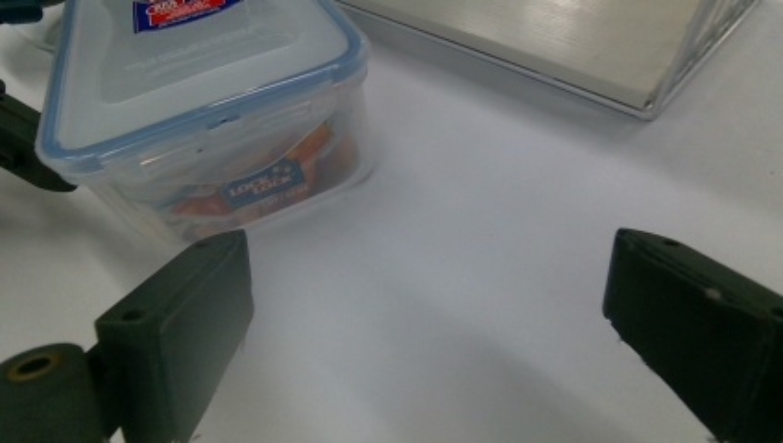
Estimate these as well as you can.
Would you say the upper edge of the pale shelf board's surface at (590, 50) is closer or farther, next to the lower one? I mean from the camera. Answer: farther
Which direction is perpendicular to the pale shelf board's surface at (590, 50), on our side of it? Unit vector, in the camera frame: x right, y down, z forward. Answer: (-0.12, -0.61, -0.78)
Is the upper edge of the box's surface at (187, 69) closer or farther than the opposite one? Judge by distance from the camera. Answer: farther
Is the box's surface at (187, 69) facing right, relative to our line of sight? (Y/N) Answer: N
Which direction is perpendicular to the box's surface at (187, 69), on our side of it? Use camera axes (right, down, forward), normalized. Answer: (-0.11, -0.57, -0.81)
